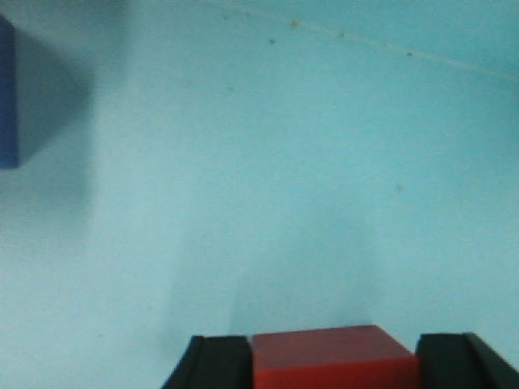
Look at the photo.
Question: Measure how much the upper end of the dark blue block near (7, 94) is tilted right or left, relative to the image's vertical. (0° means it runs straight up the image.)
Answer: 1° left

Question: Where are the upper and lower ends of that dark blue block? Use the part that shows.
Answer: (6, 15) and (9, 168)

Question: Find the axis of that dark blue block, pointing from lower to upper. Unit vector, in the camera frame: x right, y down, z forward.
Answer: (-0.01, -1.00, 0.06)

